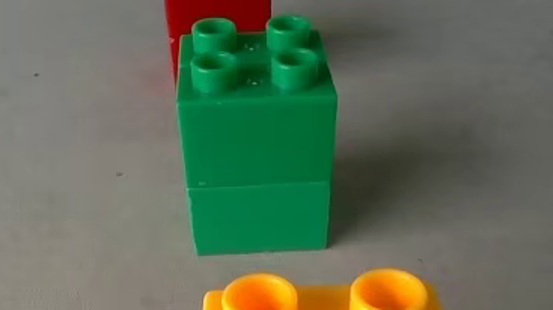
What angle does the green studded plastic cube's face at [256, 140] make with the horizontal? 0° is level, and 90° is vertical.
85 deg.

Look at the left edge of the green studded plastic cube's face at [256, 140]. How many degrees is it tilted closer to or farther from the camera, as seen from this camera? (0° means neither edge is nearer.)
2 deg closer.

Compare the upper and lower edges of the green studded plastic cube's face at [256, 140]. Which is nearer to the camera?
Upper.

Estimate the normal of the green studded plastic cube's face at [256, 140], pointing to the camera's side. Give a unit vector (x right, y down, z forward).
(0.06, 0.47, -0.88)

